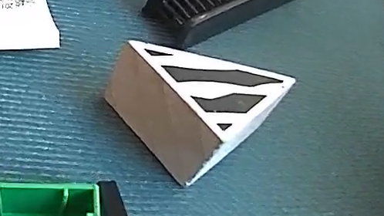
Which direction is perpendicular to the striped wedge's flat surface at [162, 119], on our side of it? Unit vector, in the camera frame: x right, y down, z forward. x=-0.62, y=0.43, z=-0.66
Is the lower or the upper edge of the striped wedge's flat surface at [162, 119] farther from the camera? Lower.
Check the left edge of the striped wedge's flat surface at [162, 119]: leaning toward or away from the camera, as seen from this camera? Away.
